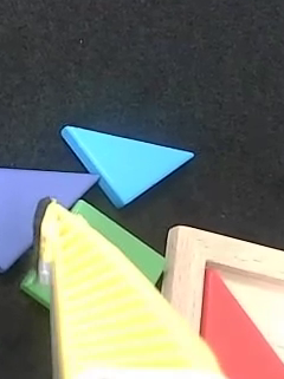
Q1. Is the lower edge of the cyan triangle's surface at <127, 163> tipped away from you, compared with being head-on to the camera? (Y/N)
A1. N

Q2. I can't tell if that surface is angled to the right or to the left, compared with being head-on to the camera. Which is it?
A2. right

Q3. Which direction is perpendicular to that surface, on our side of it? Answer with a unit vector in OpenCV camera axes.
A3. x=0.33, y=-0.31, z=-0.89

